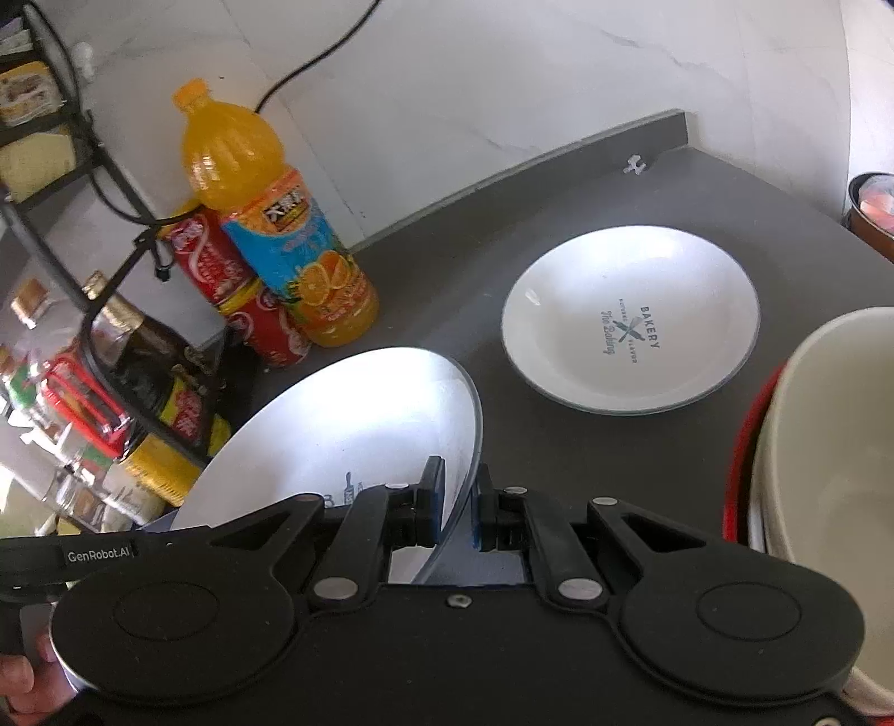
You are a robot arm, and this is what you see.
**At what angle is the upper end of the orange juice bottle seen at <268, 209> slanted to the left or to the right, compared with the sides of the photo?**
34° to the left.

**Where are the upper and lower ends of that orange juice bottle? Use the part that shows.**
<186, 83> and <358, 336>

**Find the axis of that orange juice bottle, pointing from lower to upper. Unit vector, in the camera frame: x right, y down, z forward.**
x=-0.43, y=-0.68, z=-0.60

